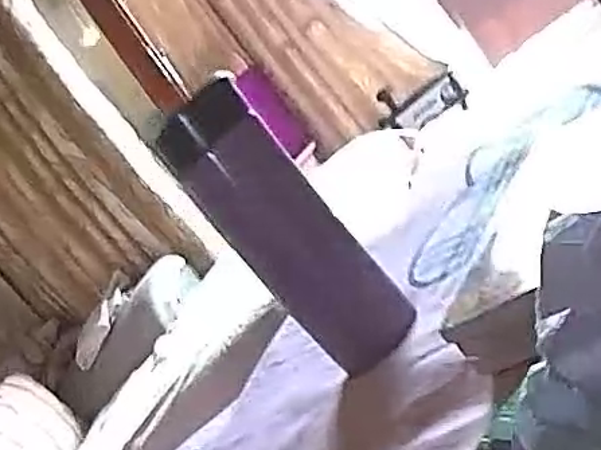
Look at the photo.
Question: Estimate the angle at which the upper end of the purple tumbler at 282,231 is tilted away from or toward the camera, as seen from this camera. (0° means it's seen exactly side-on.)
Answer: 3° toward.

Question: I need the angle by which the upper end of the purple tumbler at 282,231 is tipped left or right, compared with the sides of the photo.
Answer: 39° left.

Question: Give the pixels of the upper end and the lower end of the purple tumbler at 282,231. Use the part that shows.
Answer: 183,102 and 390,354

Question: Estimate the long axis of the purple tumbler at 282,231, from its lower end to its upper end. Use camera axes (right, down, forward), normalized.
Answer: (-0.67, -0.74, -0.07)

